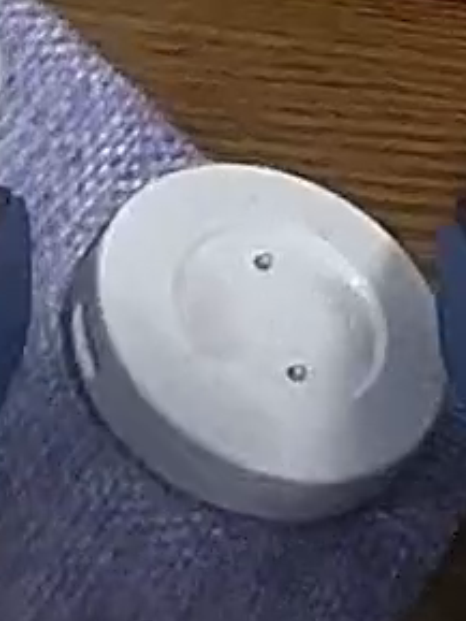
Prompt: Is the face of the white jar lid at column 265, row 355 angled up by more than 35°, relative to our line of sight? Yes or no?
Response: No

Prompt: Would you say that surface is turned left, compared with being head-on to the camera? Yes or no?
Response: No

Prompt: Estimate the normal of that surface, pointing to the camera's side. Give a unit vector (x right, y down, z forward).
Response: [0.27, -0.32, -0.91]

